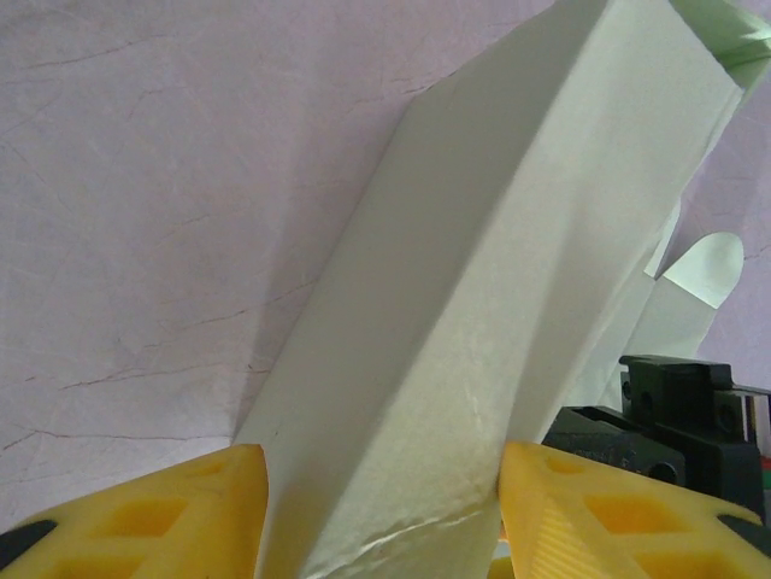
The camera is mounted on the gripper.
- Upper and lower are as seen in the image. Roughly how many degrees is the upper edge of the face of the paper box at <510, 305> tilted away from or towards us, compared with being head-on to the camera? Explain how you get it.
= Normal (right, down, forward): (0.32, 0.12, -0.94)
Result: 11° towards us
